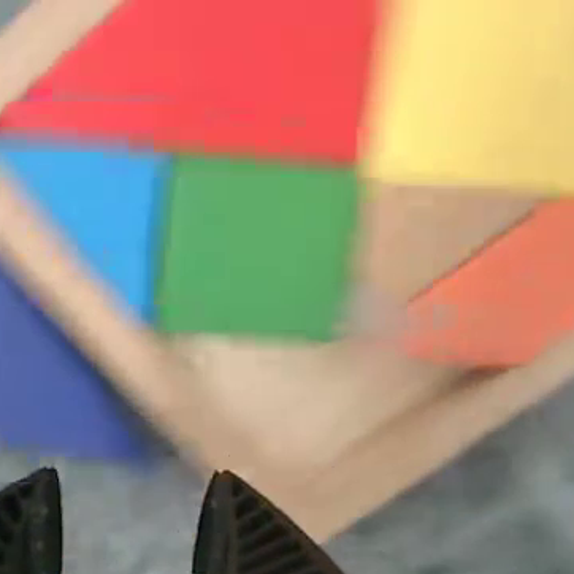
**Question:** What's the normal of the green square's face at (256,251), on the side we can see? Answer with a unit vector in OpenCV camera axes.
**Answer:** x=0.28, y=0.20, z=-0.94

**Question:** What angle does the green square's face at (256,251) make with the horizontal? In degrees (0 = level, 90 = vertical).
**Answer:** 1°.

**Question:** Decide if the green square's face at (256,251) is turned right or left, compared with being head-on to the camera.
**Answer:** Right.

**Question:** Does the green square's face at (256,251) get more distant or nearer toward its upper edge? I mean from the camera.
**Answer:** Nearer.

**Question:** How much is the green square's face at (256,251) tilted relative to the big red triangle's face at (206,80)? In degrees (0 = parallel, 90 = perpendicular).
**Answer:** 1°.

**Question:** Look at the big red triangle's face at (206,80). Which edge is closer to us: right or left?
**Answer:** The left edge.

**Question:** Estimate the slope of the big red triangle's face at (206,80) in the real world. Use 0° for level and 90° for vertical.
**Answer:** 1°.

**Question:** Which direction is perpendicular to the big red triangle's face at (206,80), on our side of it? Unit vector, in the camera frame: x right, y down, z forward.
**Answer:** x=0.27, y=0.19, z=-0.94

